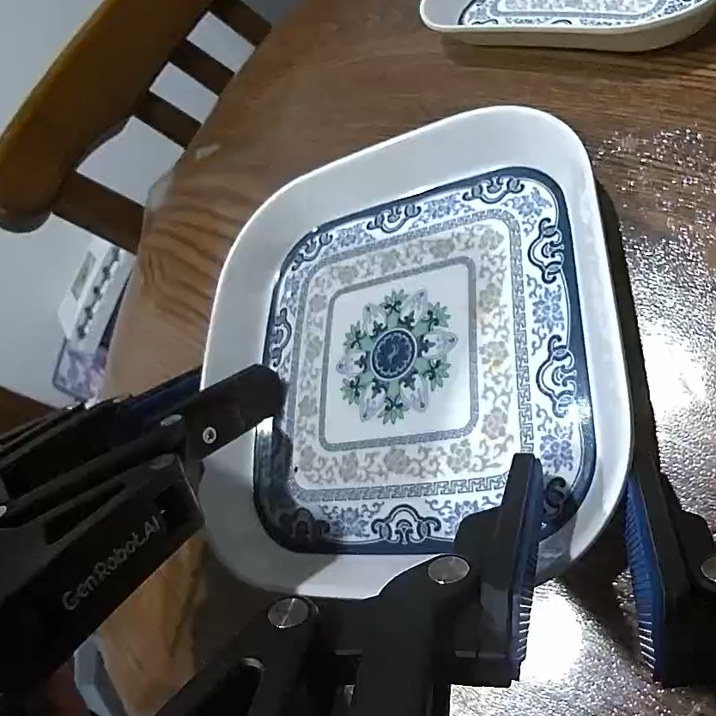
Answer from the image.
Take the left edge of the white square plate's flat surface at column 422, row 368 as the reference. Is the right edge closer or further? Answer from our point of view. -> closer
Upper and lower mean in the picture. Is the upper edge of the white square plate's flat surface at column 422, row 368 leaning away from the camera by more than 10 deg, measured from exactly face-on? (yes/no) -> yes
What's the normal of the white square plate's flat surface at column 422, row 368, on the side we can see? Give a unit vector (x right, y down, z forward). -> x=-0.57, y=-0.35, z=-0.74
